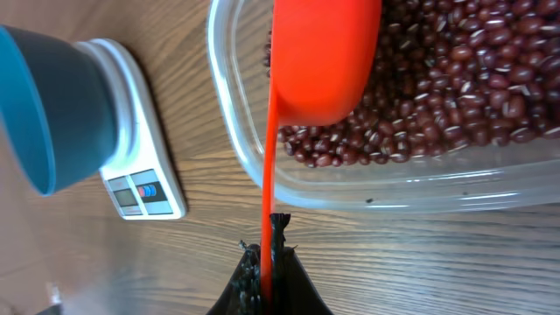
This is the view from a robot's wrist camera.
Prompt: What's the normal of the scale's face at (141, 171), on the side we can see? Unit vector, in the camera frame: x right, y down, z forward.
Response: (-0.54, 0.35, -0.76)

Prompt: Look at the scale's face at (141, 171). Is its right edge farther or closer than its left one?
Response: closer

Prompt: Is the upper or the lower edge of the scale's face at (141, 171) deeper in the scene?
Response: the lower edge

